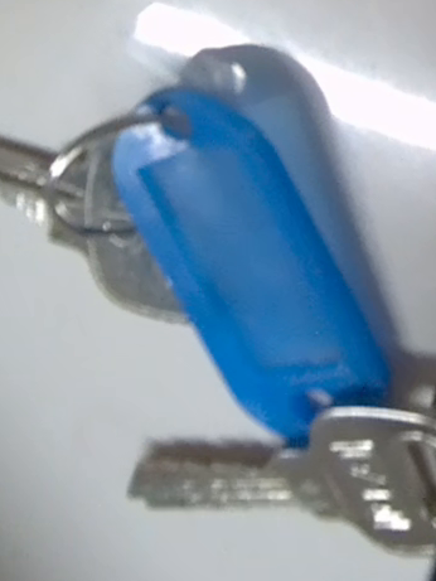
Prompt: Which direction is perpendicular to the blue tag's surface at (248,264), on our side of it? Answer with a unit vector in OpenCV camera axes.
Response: x=-0.41, y=0.61, z=-0.68

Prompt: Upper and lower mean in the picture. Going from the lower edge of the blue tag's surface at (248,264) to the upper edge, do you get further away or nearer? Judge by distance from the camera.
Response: nearer

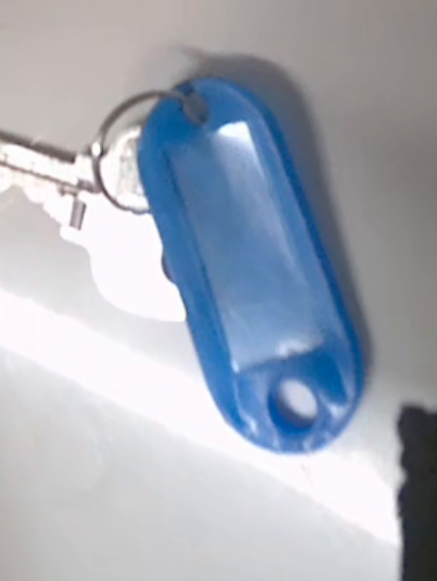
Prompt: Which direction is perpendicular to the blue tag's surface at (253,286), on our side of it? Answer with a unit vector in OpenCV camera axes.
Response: x=-0.26, y=0.34, z=-0.90

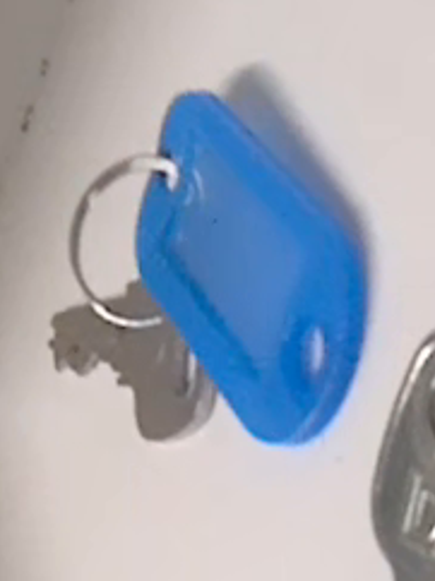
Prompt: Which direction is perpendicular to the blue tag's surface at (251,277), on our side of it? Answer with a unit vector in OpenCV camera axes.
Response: x=-0.85, y=-0.13, z=-0.52

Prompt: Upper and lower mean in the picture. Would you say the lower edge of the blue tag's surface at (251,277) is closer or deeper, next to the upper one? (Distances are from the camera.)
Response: closer

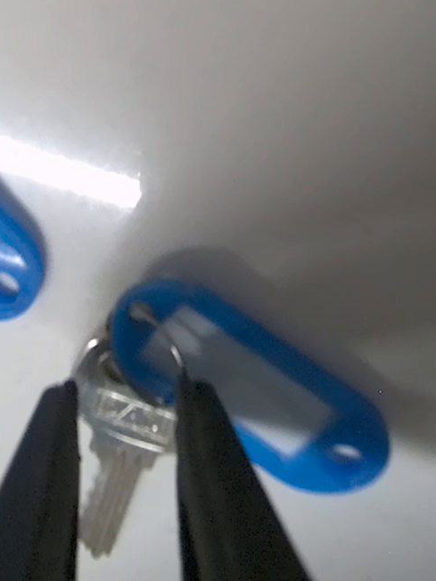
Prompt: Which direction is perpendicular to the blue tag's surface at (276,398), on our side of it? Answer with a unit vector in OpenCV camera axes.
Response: x=-0.07, y=0.52, z=-0.85

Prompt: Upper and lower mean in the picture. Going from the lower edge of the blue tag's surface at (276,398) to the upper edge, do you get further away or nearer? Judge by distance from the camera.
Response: nearer

